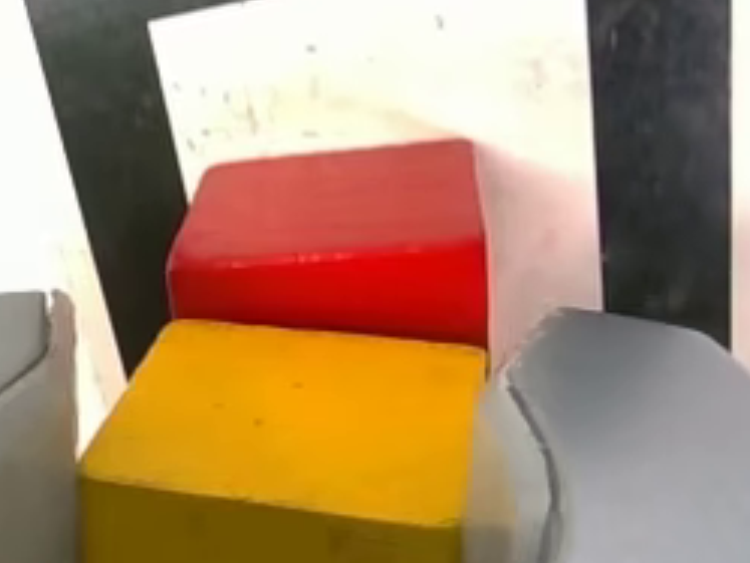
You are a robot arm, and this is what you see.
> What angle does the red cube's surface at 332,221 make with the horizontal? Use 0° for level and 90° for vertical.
90°.
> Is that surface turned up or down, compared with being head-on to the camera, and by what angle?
Up by 69°.
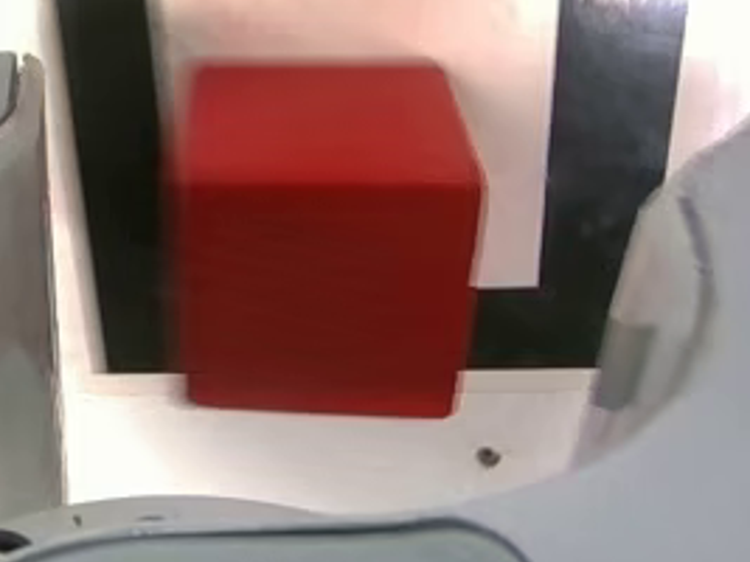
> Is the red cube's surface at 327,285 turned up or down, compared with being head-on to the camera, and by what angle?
Down by 35°.
